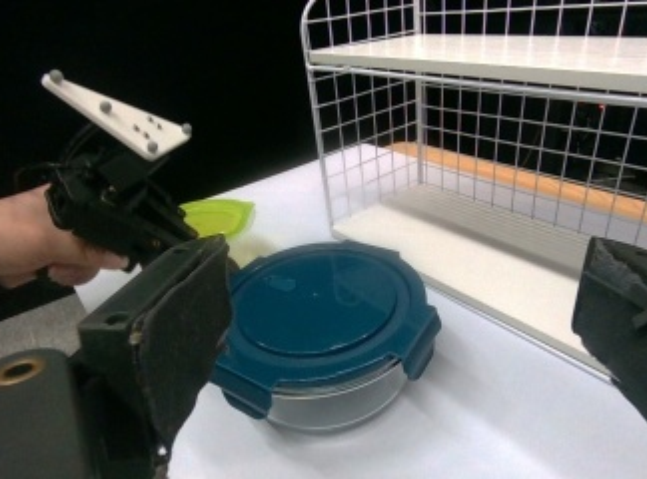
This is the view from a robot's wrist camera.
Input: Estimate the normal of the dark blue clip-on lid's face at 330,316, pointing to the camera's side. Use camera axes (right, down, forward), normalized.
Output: (-0.07, -0.84, -0.53)
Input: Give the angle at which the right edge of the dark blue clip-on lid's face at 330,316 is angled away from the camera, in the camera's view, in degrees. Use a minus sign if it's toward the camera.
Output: -5
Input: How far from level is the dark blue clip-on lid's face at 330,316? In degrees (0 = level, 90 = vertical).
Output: 3°
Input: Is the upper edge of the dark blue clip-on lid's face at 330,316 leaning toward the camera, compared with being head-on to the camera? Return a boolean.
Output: False
